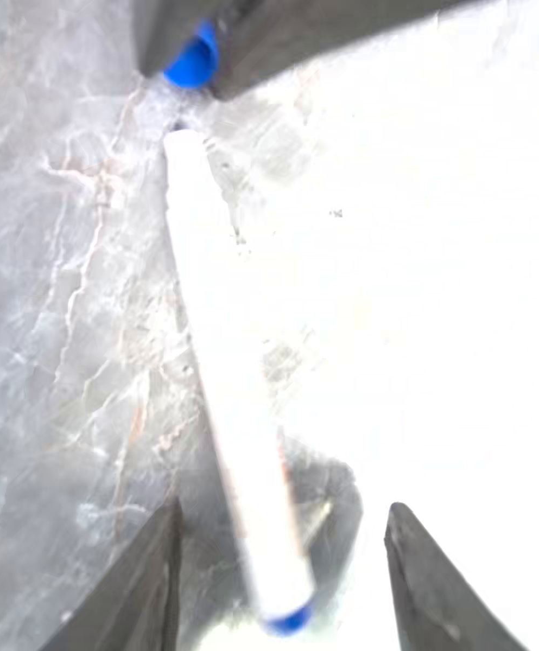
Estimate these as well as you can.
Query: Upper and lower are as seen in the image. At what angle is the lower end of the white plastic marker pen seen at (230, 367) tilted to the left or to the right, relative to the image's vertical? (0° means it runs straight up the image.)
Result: 12 degrees right
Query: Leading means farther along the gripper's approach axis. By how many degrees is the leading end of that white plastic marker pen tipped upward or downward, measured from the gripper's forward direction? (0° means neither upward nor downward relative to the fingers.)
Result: 59 degrees up
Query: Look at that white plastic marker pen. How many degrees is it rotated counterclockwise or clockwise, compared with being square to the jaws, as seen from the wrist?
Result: 15 degrees CCW
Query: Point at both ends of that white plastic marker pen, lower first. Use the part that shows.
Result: (287, 634) and (181, 130)
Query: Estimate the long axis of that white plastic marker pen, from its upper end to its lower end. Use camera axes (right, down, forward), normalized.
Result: x=0.23, y=0.97, z=-0.06
